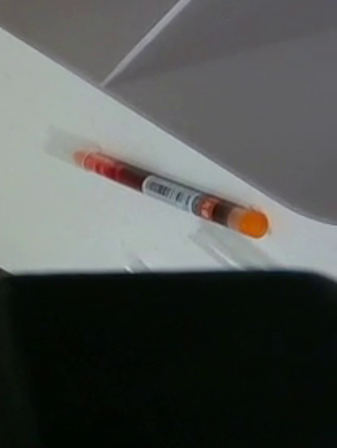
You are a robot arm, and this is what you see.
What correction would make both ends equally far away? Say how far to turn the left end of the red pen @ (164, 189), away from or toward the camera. Turn it toward the camera by 46 degrees
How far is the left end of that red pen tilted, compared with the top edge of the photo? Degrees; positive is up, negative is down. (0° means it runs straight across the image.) 21
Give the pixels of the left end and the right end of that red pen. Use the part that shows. (74, 154) and (267, 229)
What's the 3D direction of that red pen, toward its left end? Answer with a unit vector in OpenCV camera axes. (-0.65, -0.30, 0.70)
